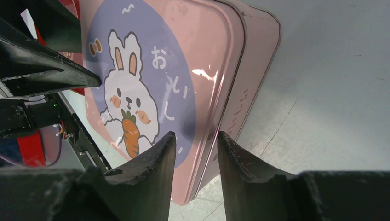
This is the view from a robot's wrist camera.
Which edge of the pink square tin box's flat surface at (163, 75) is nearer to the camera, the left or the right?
The right edge
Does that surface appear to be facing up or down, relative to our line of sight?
Down
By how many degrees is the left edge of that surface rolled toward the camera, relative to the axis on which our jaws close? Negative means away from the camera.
-38
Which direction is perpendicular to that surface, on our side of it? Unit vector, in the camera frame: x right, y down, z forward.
x=-0.63, y=0.28, z=-0.72
